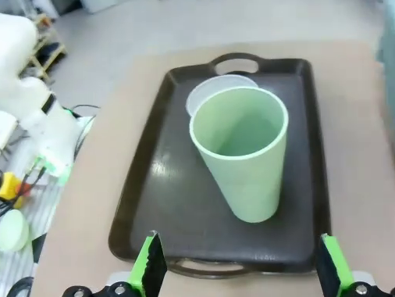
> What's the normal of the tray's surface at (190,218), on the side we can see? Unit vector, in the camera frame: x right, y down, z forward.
[-0.27, -0.61, -0.75]
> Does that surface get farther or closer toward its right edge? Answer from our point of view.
Closer.
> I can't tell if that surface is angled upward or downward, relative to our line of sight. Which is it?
Up.
